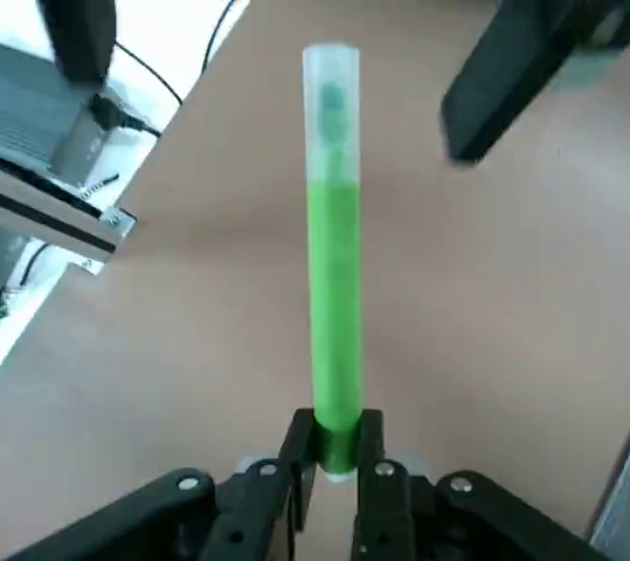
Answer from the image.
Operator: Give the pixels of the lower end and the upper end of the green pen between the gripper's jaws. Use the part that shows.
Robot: 338,474 and 333,44
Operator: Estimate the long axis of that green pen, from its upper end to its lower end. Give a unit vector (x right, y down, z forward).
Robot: (0.02, 0.98, 0.20)
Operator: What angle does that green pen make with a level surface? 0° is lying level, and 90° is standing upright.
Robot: 23°.
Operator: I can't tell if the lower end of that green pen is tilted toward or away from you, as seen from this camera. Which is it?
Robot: Away from me.
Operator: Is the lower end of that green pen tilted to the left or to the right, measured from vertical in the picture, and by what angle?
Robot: To the right by 1°.
